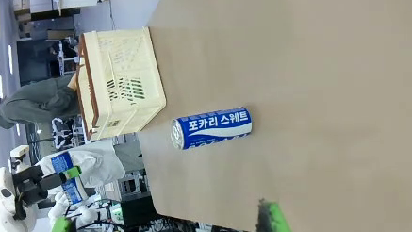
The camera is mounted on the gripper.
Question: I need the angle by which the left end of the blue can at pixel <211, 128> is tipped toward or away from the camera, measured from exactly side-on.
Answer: 19 degrees toward

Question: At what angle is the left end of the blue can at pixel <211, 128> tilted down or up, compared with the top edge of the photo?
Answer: 12 degrees down

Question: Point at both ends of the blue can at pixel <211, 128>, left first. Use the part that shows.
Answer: <171, 136> and <251, 120>

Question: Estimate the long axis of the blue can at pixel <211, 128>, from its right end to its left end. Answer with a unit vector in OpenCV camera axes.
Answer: (-0.93, 0.18, -0.32)

